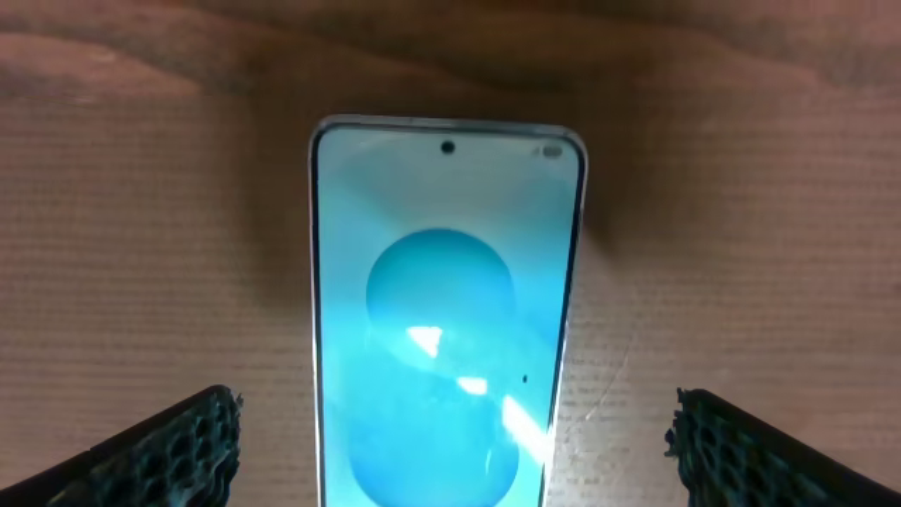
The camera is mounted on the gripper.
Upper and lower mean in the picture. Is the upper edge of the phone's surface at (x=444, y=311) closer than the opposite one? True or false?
True.
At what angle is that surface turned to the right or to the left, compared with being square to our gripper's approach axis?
1° left.
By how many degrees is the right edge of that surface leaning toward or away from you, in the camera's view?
3° toward.
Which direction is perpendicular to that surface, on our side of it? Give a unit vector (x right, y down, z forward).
[-0.03, 0.24, -0.97]
